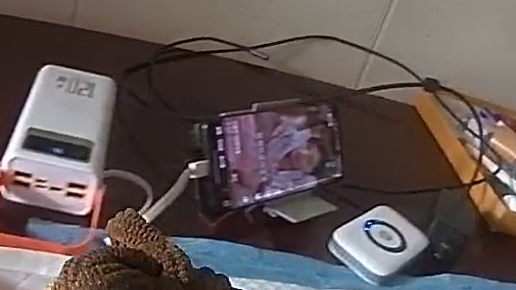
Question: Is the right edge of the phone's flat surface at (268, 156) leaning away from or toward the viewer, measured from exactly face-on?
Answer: Away from the viewer.

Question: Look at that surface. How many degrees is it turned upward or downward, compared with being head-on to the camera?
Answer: Downward by 1°.

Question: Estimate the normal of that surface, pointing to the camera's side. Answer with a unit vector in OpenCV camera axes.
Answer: (0.70, 0.00, -0.71)

